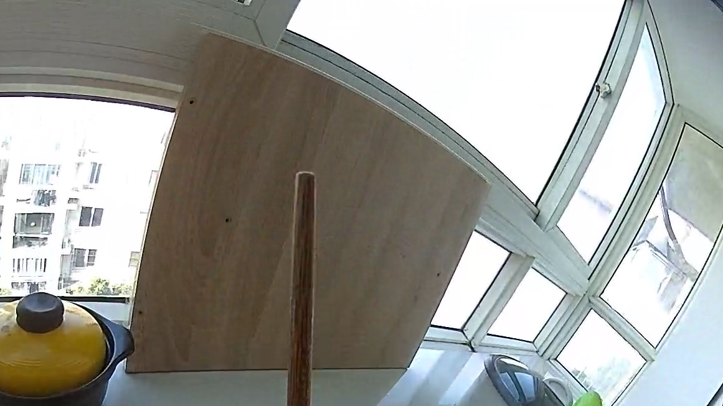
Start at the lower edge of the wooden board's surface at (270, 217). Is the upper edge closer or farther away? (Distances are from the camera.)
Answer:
Closer.
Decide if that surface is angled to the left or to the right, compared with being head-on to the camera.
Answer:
Right.
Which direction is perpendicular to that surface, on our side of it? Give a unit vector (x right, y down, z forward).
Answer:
[0.62, 0.25, -0.74]
